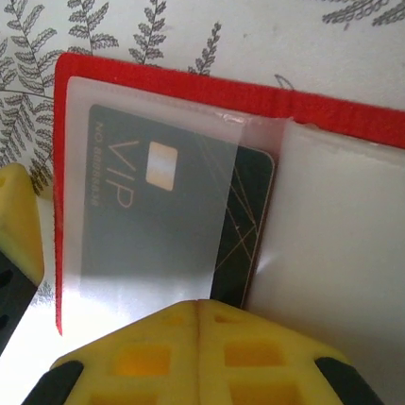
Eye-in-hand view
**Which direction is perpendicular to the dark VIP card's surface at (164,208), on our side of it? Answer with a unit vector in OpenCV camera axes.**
[-0.55, 0.25, -0.80]

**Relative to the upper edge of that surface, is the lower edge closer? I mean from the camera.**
Nope

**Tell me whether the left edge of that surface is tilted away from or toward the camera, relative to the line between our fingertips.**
Away

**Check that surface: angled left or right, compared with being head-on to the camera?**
Left

